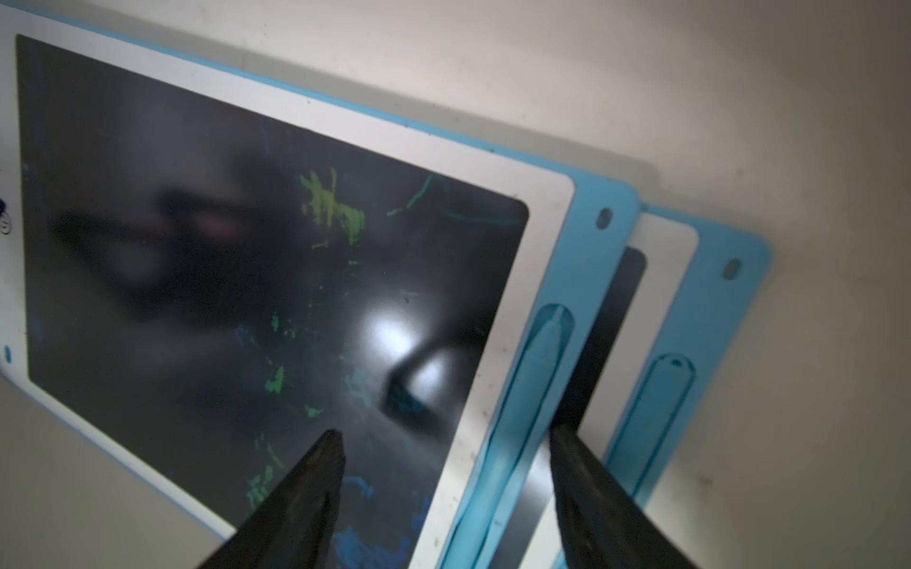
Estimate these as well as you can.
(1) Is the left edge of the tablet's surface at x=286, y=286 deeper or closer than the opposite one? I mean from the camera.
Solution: Deeper
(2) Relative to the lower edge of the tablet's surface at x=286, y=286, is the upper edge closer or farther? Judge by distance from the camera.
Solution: Closer
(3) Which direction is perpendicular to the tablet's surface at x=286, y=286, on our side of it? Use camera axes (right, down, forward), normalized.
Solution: x=-0.26, y=0.24, z=-0.93
